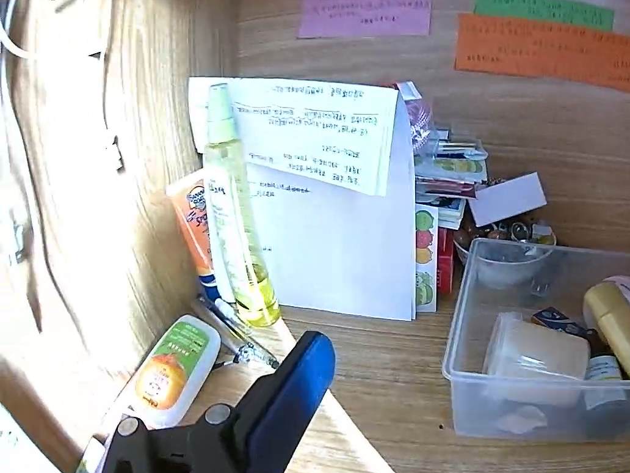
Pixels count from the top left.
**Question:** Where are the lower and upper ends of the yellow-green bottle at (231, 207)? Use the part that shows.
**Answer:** (262, 327) and (218, 83)

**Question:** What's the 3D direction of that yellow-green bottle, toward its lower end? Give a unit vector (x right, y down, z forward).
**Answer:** x=0.12, y=0.89, z=0.44

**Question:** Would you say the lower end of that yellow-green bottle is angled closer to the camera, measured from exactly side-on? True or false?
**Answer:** false

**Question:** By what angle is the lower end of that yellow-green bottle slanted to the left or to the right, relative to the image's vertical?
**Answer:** 10 degrees to the right

